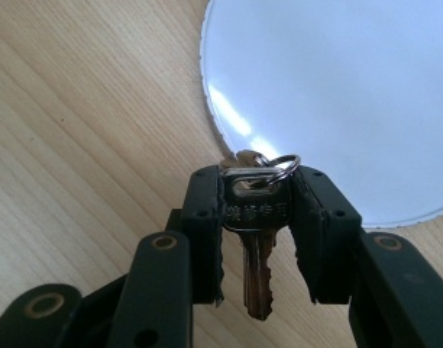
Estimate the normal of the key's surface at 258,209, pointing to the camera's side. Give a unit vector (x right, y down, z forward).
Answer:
(-0.02, 0.00, -1.00)
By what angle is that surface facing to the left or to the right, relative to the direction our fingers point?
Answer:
0°
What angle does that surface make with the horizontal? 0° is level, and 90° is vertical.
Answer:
5°
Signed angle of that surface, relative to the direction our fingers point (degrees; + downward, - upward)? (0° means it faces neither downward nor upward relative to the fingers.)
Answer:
-18
